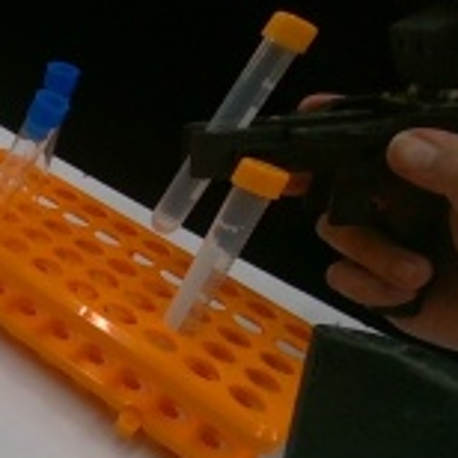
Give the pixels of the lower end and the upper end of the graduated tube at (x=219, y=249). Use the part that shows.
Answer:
(x=175, y=329) and (x=266, y=163)
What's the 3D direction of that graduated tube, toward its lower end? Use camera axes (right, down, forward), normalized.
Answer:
[-0.42, 0.88, 0.22]
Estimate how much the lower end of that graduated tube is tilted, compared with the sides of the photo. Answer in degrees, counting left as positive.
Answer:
29
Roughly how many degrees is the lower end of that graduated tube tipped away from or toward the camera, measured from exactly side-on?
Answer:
15 degrees away
